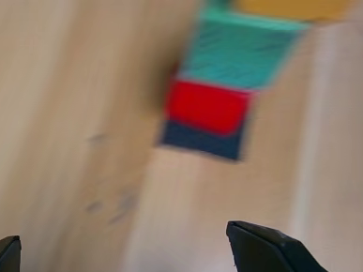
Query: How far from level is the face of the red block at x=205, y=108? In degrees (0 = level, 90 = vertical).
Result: 90°
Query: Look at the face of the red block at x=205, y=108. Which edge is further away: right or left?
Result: left
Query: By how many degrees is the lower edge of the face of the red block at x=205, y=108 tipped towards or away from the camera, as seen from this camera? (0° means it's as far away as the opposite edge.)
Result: away by 53°
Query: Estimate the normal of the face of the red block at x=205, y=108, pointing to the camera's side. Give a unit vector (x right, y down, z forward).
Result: x=-0.30, y=0.81, z=-0.51
